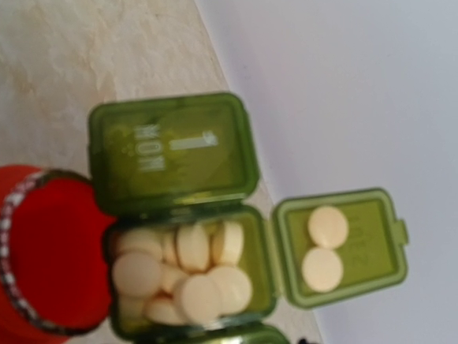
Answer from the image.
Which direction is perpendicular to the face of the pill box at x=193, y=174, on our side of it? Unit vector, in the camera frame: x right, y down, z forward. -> [0.19, -0.20, -0.96]
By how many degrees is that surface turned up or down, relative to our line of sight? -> 11 degrees up
